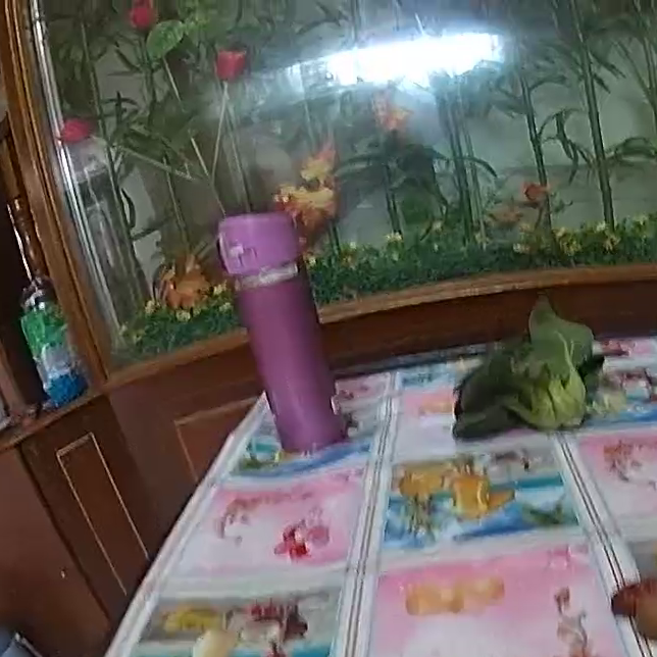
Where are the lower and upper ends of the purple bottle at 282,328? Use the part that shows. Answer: 317,448 and 250,210
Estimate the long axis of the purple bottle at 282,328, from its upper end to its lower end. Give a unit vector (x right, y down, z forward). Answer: x=0.25, y=0.95, z=0.20
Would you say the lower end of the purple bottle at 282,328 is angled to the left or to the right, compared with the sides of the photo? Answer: To the right.
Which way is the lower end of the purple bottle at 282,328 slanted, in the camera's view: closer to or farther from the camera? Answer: Farther from the camera.
